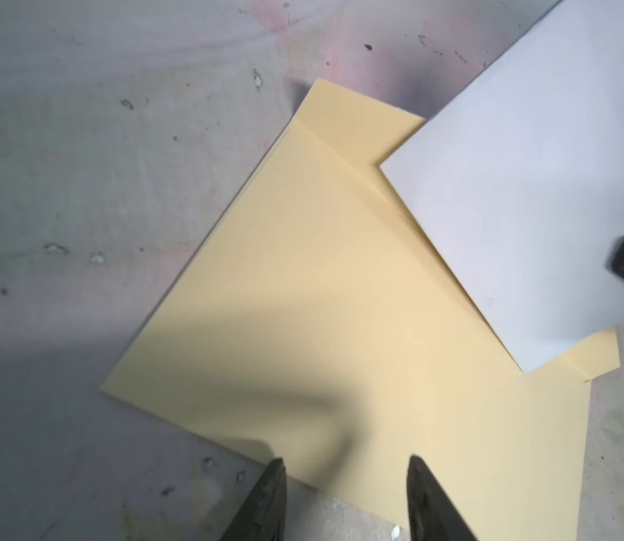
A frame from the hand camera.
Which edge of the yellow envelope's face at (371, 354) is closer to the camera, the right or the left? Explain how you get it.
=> Normal (right, down, forward): (0.35, -0.24, -0.90)
Result: the left edge
